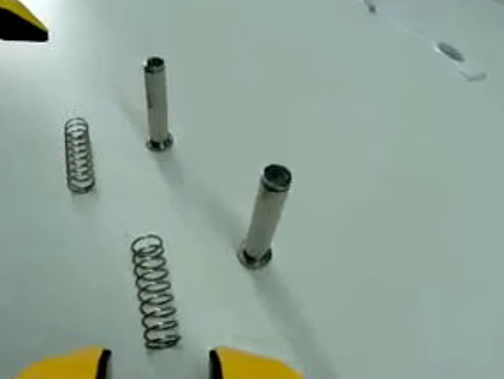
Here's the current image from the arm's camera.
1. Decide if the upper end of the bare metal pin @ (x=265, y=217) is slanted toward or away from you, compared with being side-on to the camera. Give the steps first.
Ends: upper (x=279, y=165); lower (x=250, y=268)
Axis, lower to upper (right, down, forward): x=0.13, y=-0.64, z=-0.76
Result: toward
